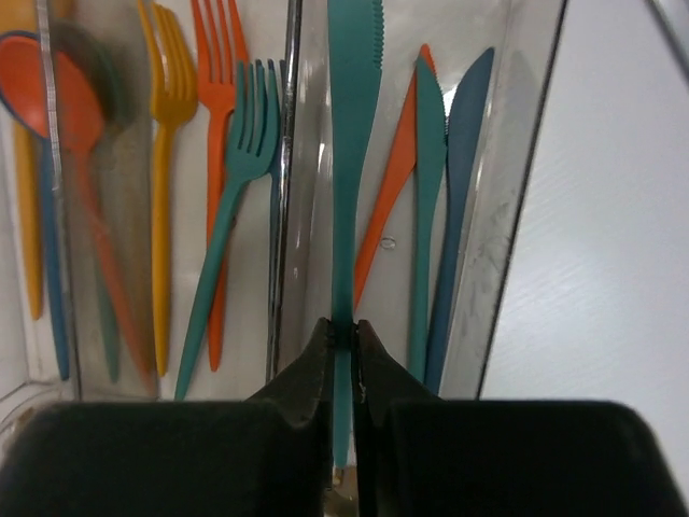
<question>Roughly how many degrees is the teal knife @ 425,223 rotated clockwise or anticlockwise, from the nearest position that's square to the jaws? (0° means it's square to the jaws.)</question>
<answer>2° clockwise</answer>
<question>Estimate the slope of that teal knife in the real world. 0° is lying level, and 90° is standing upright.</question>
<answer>1°</answer>
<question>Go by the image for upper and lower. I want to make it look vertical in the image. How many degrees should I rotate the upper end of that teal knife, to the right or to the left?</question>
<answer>turn it 4° left</answer>
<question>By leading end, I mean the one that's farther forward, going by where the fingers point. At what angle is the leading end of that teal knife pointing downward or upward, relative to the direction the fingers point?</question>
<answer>57° up</answer>
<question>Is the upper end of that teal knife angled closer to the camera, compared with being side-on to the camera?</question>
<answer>yes</answer>
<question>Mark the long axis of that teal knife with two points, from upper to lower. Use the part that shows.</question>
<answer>435,55 and 414,381</answer>
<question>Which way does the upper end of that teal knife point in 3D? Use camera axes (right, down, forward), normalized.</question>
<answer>x=0.02, y=-0.97, z=-0.25</answer>
